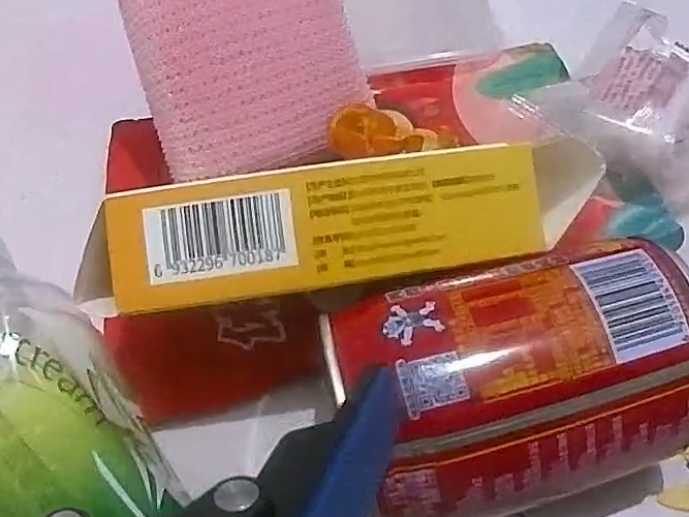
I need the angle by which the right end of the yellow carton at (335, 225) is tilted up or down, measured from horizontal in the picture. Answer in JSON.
{"direction": "up", "degrees": 9}
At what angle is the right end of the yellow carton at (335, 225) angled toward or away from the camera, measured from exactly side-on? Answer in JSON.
{"direction": "none", "degrees": 0}
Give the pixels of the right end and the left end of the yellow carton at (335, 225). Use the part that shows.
(605, 182) and (71, 271)
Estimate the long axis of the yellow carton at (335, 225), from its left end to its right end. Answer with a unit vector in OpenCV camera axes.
[0.99, -0.17, 0.01]
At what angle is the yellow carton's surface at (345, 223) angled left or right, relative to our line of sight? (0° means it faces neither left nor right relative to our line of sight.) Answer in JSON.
{"direction": "left", "degrees": 1}
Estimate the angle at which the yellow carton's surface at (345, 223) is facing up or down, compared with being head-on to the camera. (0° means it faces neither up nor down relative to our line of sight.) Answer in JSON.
{"direction": "up", "degrees": 11}
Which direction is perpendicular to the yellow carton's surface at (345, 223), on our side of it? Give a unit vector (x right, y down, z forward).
[-0.02, -0.14, -0.99]
